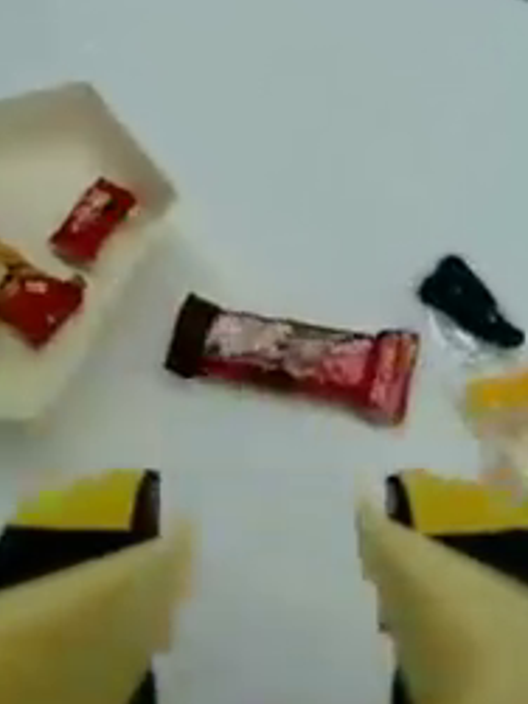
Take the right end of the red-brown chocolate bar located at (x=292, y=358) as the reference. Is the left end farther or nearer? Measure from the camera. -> farther
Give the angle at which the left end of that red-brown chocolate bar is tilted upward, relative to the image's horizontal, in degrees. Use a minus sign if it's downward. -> 11
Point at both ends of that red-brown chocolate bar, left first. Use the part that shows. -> (x=172, y=332) and (x=413, y=380)
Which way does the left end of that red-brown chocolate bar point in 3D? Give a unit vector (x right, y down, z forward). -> (-0.96, -0.20, 0.18)
